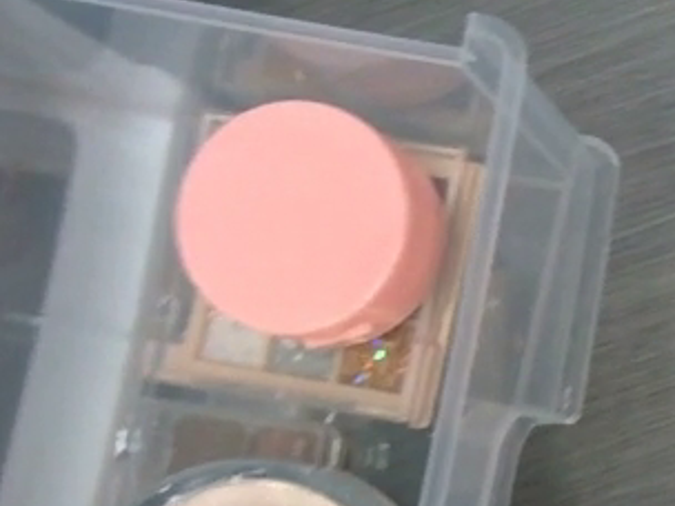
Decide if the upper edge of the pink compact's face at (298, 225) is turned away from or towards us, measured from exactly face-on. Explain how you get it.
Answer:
Normal (right, down, forward): x=-0.52, y=-0.24, z=-0.82
Result: Away
